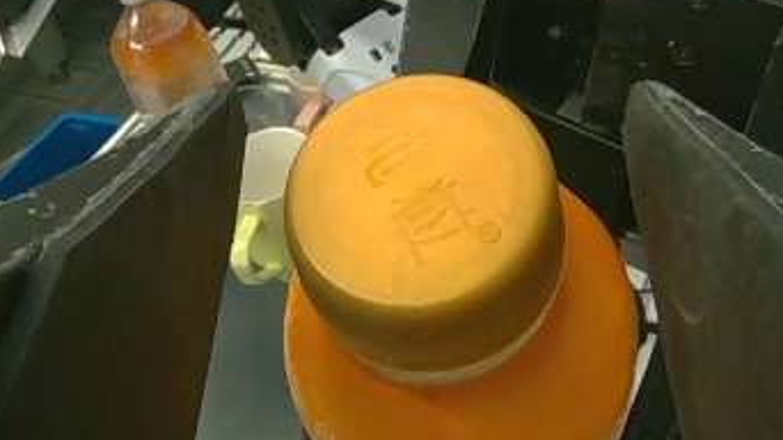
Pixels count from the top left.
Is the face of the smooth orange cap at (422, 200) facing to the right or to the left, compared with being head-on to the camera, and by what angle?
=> to the left by 10°
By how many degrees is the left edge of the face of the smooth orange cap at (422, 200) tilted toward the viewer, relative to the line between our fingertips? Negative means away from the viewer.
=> -8
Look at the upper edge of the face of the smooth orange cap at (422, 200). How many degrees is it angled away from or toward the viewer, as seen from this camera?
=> away from the viewer by 25°
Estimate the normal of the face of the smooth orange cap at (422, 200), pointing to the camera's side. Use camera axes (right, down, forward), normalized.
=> [-0.18, -0.39, -0.90]
